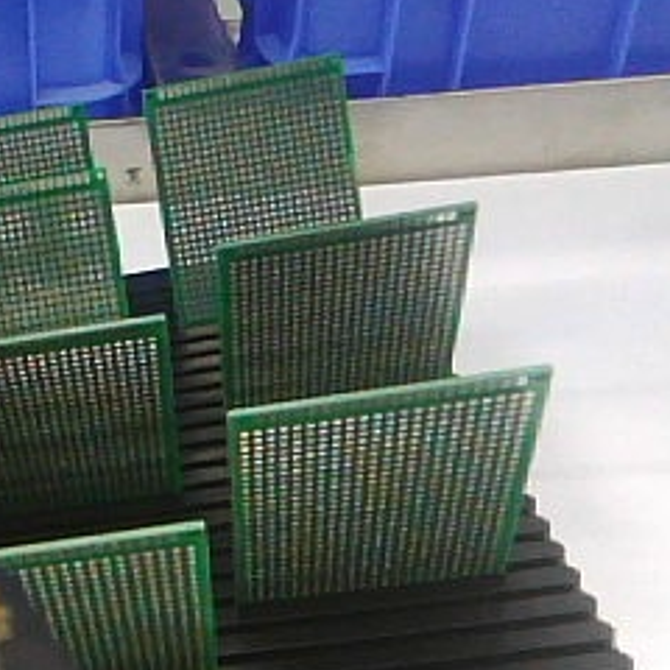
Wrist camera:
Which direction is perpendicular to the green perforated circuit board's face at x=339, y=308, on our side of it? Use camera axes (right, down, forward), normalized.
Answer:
[0.30, 0.75, -0.58]
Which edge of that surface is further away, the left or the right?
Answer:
Right
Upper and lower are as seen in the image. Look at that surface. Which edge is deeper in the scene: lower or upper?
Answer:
Lower
